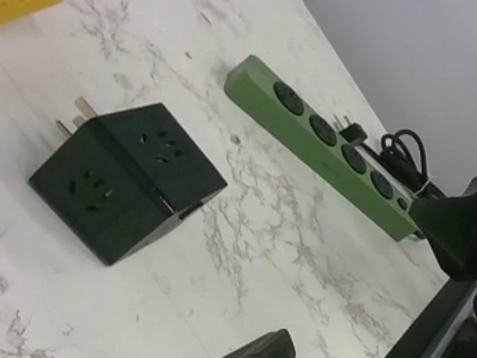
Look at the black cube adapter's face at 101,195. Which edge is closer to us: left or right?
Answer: right
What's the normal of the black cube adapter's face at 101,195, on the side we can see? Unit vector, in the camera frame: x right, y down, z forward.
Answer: x=-0.45, y=0.29, z=-0.85
